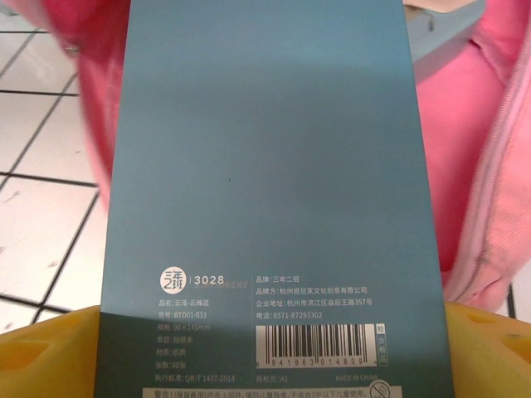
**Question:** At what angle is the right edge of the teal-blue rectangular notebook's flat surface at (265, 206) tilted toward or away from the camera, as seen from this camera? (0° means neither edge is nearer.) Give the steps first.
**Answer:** Normal (right, down, forward): [0.01, -0.26, -0.97]
Result: 1° away.

